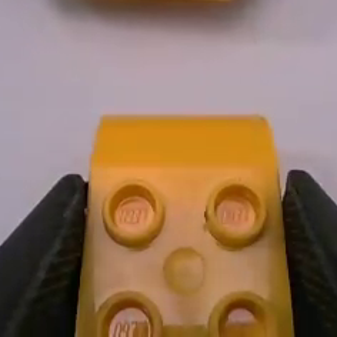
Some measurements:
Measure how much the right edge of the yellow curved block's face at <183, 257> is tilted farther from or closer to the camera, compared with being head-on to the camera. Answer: farther from the camera by 2°
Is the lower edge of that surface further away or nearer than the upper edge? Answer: nearer
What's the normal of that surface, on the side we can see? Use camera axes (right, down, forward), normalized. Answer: (0.01, -0.29, -0.96)
